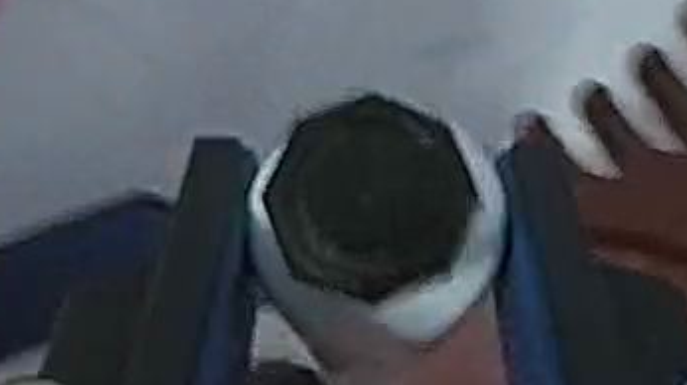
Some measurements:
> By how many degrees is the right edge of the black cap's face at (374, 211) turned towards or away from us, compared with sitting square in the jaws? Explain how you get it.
Normal (right, down, forward): [-0.08, -0.25, -0.97]
Line between the fingertips: [1.00, 0.00, -0.02]
Result: 4° towards.
